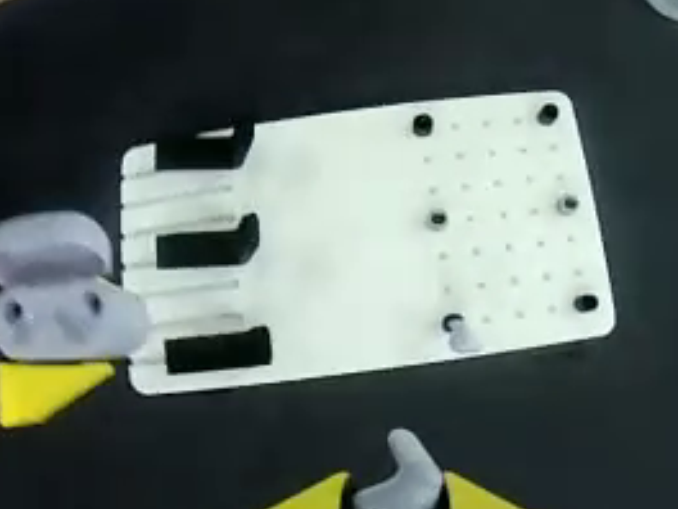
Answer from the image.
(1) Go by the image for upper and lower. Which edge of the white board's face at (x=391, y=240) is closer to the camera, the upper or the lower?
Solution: the lower edge
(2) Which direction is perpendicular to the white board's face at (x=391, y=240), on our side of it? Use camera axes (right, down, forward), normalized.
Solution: x=-0.11, y=-0.19, z=-0.98
